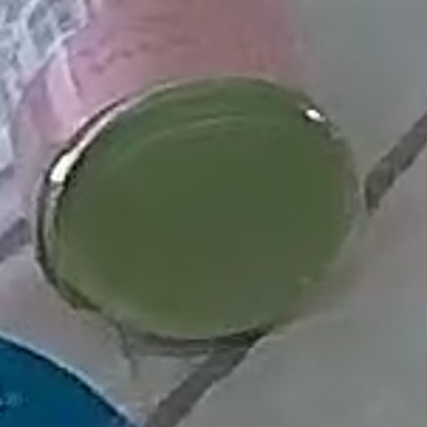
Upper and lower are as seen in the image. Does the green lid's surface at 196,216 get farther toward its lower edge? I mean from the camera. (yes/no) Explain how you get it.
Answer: Normal (right, down, forward): [0.24, 0.51, -0.82]
Result: Yes
